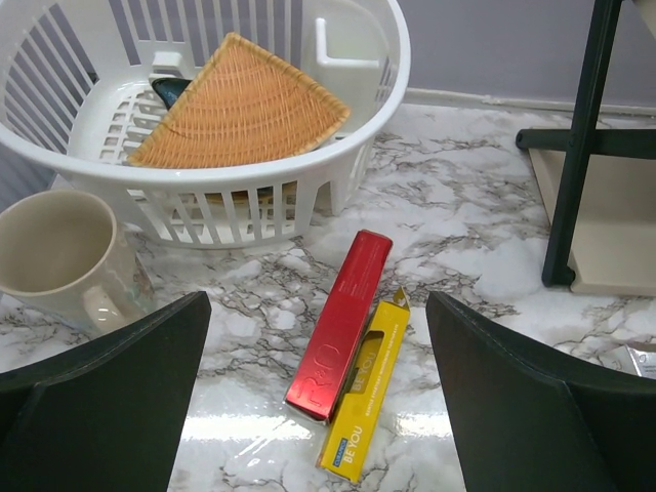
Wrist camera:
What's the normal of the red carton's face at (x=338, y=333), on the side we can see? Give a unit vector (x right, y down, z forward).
x=0.06, y=-0.48, z=-0.87
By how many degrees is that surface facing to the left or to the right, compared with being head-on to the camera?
right by 5°
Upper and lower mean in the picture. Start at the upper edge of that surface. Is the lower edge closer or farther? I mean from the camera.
closer
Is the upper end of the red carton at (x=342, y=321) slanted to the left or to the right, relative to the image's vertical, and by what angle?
right by 21°
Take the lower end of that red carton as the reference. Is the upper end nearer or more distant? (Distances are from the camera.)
more distant
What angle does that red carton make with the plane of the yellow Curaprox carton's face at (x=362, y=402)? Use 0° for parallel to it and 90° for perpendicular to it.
0°
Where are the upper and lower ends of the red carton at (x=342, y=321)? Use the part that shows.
(x=376, y=234) and (x=306, y=415)
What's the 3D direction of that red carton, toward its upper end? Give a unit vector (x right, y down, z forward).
x=0.36, y=-0.80, z=0.47
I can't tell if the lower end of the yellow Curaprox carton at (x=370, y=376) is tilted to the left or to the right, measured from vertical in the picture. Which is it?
left
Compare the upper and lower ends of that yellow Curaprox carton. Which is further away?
upper
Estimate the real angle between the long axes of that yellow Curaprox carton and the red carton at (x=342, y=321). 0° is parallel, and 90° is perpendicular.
1°
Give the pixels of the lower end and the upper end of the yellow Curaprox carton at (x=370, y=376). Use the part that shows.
(x=336, y=475) and (x=401, y=288)
